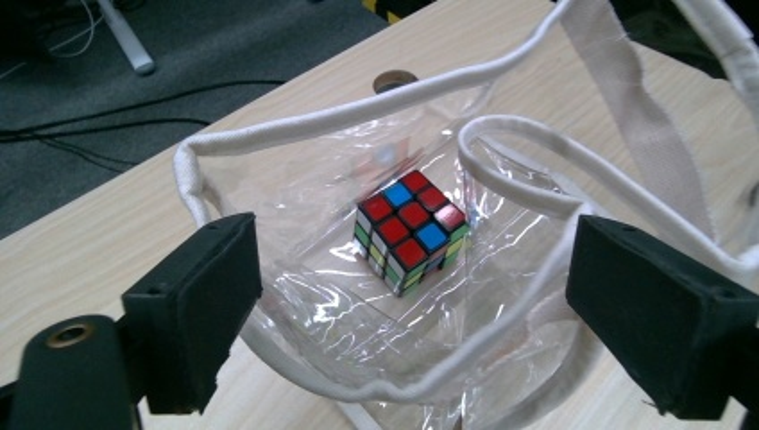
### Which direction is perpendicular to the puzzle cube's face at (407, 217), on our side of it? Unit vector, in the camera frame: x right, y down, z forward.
[0.01, -0.50, -0.87]

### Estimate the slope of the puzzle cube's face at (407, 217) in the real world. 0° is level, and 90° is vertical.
3 degrees

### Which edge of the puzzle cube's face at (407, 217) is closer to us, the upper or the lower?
lower

